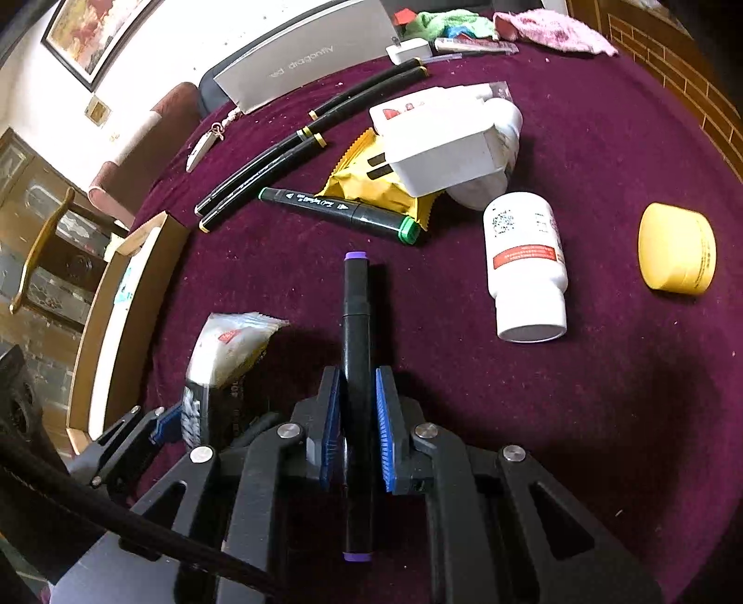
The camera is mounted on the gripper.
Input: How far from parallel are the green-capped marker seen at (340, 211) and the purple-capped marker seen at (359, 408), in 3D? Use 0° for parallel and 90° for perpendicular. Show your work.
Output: Ends: right (420, 234); left (259, 192)
Axis, left to right (right, down, forward): (0.75, 0.39, -0.53)
Other ends: upper (356, 251); lower (362, 562)
Other axis, lower to upper: (-0.04, -0.90, 0.44)
Result: 52 degrees
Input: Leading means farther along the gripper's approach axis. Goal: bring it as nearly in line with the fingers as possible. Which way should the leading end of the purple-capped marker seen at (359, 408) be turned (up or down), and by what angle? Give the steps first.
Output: Ends: upper (356, 251); lower (362, 562)
Axis, lower to upper (right, down, forward): (-0.04, -0.90, 0.44)
Fingers: (-0.05, -0.24, 0.97)
Result: turn it 50 degrees down
